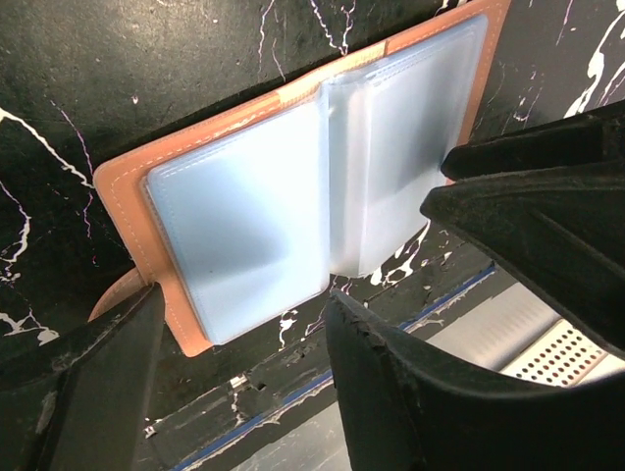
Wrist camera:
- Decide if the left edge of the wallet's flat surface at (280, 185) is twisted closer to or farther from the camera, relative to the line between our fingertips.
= Closer.
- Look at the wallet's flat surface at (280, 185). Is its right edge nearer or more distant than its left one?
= More distant.
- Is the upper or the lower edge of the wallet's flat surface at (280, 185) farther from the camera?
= Lower.
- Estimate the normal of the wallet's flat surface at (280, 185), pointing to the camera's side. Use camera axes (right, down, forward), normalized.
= [0.59, 0.56, -0.59]
